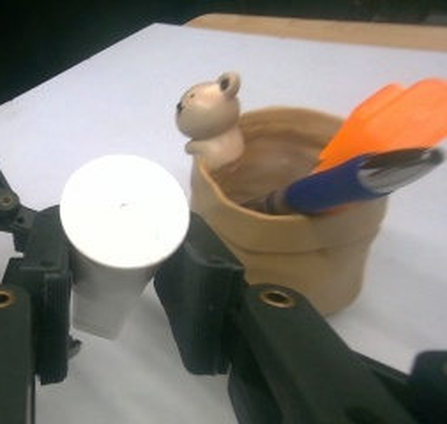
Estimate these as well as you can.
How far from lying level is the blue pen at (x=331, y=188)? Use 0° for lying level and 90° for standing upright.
46 degrees

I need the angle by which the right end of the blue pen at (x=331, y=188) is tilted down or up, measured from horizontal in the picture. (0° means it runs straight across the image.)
16 degrees up

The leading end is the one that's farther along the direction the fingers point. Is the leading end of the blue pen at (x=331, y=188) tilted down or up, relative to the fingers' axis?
down

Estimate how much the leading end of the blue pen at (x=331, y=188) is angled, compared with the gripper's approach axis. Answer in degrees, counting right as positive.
4

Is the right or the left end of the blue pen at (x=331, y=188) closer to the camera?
right

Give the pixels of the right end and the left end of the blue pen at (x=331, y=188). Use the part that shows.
(x=442, y=156) and (x=245, y=212)

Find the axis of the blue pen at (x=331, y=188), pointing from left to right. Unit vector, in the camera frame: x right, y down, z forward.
(0.32, -0.11, -0.94)

